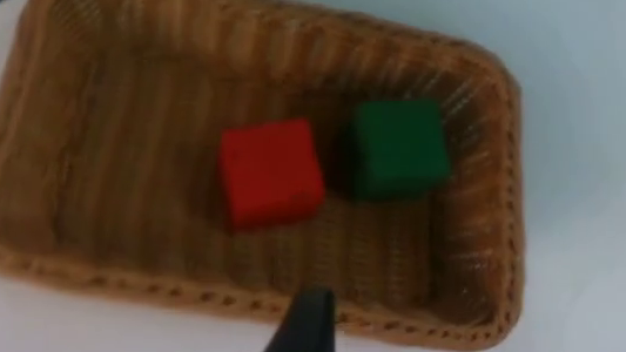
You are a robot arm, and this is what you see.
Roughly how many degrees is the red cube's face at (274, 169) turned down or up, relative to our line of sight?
up by 21°

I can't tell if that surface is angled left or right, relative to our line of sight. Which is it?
right

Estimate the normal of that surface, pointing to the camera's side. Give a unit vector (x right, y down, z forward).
(0.21, -0.35, -0.91)

